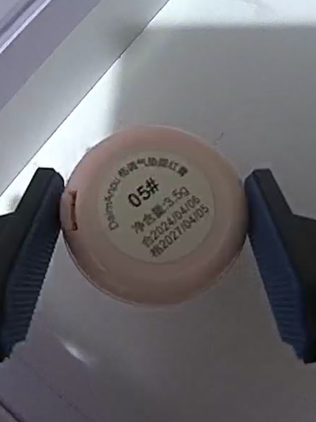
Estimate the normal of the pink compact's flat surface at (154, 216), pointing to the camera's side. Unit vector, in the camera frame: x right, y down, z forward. (0.08, -0.15, -0.98)
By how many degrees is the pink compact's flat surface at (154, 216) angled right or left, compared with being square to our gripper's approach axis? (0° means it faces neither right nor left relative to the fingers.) 5 degrees right
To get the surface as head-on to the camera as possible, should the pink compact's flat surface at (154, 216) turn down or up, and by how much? Turn it 8 degrees down
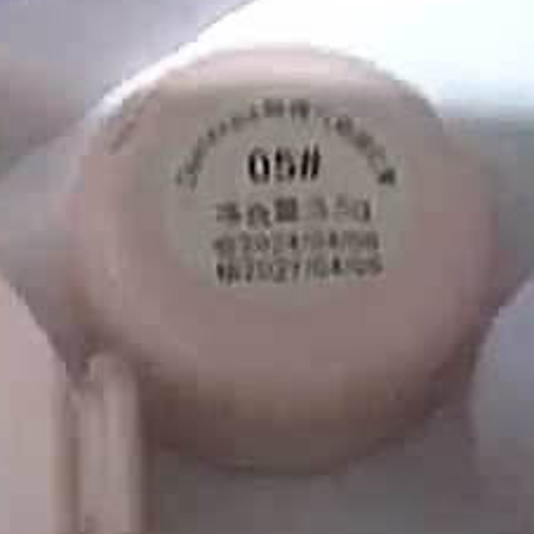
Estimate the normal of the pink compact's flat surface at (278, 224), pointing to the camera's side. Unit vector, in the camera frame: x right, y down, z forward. (0.07, -0.42, -0.90)
